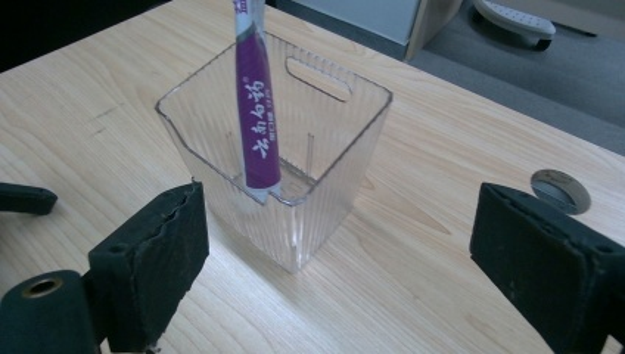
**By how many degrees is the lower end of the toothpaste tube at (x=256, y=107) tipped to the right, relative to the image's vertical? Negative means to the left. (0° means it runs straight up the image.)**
4

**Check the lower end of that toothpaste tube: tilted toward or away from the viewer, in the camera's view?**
away

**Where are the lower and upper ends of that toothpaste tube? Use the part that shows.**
(x=263, y=201) and (x=248, y=0)

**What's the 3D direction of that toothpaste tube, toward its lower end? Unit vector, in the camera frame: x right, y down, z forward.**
(-0.02, 0.85, 0.53)

